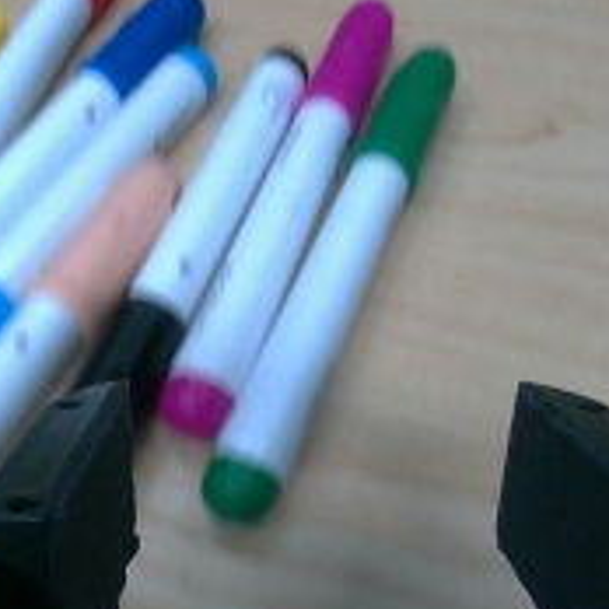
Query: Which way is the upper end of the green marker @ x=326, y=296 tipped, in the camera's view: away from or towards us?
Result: Away from us.
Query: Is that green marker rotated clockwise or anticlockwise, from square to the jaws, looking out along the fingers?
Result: Clockwise.
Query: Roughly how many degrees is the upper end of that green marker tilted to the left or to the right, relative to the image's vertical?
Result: To the right by 24 deg.
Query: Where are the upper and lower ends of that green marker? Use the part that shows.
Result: x=436, y=48 and x=226, y=520
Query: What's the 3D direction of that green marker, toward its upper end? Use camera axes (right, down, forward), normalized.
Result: (0.35, -0.75, 0.56)
